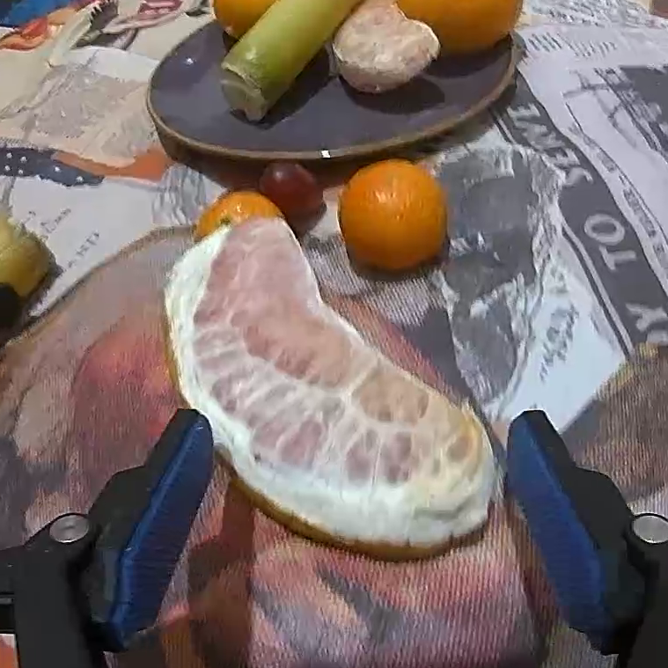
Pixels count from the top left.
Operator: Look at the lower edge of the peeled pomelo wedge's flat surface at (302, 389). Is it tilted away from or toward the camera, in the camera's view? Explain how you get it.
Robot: Normal (right, down, forward): (-0.11, -0.51, -0.86)
Result: Toward
